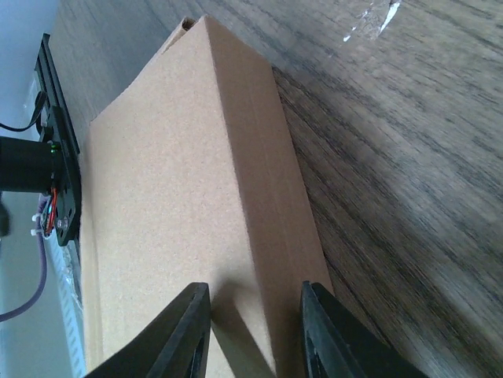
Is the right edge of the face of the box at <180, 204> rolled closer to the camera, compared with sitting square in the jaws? Yes.
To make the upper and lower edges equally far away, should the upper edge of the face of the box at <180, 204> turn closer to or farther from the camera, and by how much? Turn it closer to the camera by 5 deg.
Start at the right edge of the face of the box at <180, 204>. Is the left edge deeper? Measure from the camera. Yes.
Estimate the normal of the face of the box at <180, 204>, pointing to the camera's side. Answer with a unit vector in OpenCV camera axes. (-0.66, -0.09, -0.75)
